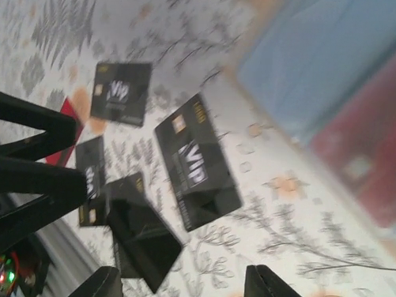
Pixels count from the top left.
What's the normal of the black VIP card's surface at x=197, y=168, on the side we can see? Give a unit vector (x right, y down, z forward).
(-0.66, -0.06, -0.75)
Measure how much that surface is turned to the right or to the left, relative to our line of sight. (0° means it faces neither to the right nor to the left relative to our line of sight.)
Left by 41 degrees
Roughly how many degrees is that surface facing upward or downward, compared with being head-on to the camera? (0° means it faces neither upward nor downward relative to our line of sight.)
Up by 1 degree
